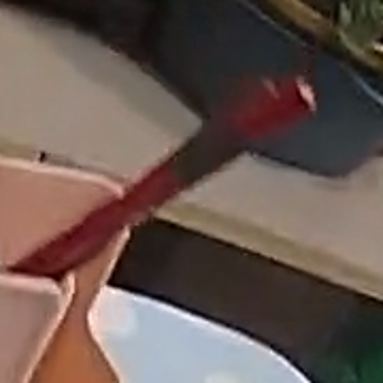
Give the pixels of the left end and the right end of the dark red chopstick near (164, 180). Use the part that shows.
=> (18, 284) and (307, 76)
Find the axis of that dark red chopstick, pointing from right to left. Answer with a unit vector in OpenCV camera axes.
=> (-0.75, 0.51, 0.41)
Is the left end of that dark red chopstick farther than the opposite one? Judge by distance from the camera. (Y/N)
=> Y
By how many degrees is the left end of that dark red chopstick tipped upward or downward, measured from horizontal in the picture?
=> 36° downward
